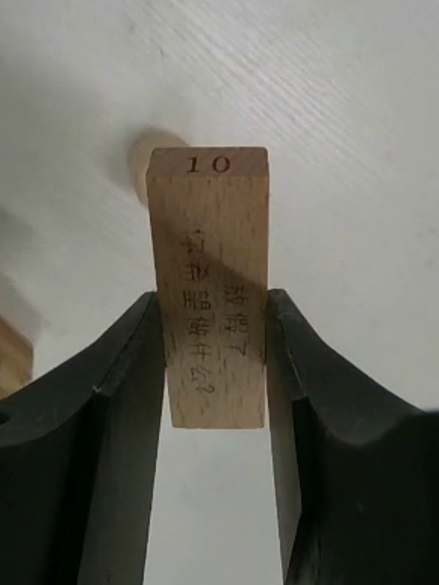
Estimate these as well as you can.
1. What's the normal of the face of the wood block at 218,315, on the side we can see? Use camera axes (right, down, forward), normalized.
[-0.01, 0.59, -0.81]
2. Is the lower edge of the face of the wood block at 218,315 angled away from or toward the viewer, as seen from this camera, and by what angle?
away by 38 degrees
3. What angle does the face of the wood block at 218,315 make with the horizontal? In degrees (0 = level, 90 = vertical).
18 degrees
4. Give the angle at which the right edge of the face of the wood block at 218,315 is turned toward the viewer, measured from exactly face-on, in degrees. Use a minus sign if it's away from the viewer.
1
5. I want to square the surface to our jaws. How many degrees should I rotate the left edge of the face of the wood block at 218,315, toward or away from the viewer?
turn it away from the viewer by 1 degree
